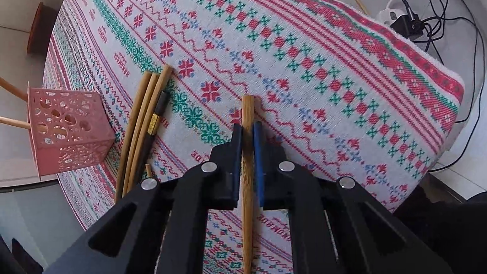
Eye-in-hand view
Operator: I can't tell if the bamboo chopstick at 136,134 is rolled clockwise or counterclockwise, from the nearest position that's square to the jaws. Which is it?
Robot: clockwise
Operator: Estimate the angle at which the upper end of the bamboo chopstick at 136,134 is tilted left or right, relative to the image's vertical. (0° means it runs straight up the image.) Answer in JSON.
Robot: {"direction": "right", "degrees": 15}
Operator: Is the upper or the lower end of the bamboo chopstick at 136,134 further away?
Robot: the lower end
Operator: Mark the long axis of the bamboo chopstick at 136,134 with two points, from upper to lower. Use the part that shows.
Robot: 155,73 and 123,196
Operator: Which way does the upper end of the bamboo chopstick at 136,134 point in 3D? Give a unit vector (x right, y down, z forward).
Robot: x=0.43, y=-0.84, z=-0.34
